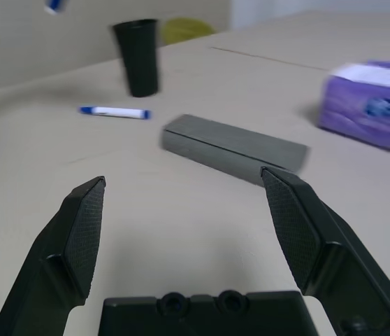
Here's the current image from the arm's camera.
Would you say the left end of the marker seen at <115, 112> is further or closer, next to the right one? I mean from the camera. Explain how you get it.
Ends: left <79, 109>; right <150, 115>
Axis, right to left (right, down, forward): (-0.94, -0.15, 0.29)
Result: Further.
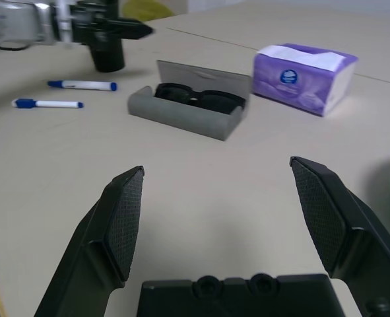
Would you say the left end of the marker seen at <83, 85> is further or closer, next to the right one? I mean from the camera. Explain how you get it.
Ends: left <47, 83>; right <117, 86>
Axis, right to left (right, down, forward): (-0.99, -0.08, 0.11)
Result: Further.
